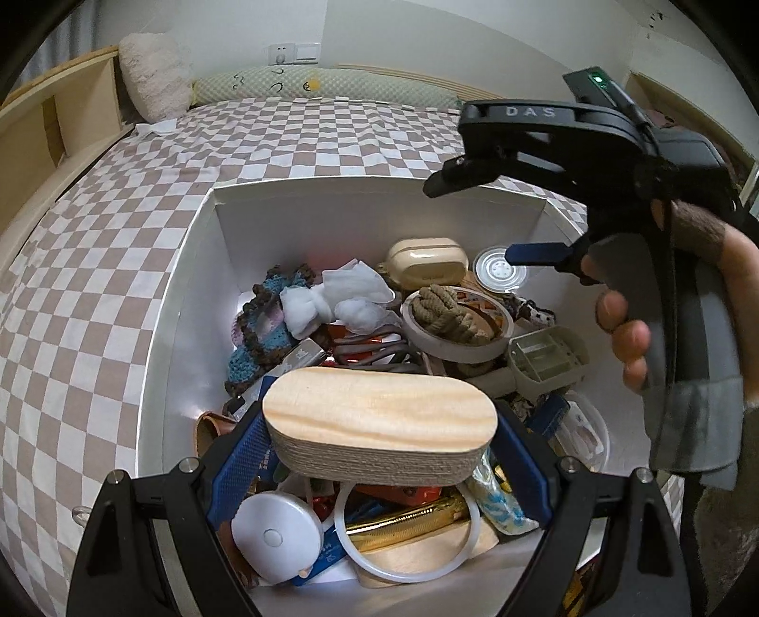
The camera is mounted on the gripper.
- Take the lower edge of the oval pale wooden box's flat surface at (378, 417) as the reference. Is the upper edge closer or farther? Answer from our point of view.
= farther
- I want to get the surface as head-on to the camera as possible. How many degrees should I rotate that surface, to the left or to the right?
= turn it 5 deg left
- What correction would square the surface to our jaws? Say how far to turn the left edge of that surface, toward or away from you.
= turn it 3 deg away from me
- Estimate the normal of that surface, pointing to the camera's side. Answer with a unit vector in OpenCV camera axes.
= x=0.07, y=-0.83, z=-0.55
